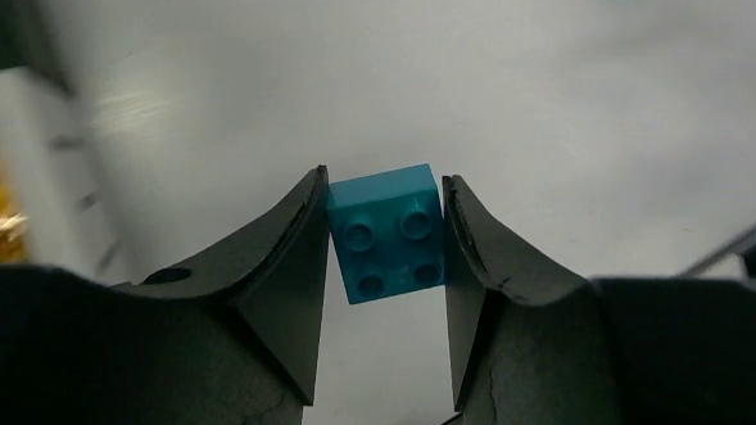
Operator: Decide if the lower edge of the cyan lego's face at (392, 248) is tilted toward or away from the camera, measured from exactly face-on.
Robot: away
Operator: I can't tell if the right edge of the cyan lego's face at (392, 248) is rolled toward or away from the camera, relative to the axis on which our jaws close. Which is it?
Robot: away
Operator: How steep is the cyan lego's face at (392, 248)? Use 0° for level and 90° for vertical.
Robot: 27°
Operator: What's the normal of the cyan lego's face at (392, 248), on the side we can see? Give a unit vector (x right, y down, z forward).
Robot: [0.08, 0.46, -0.88]
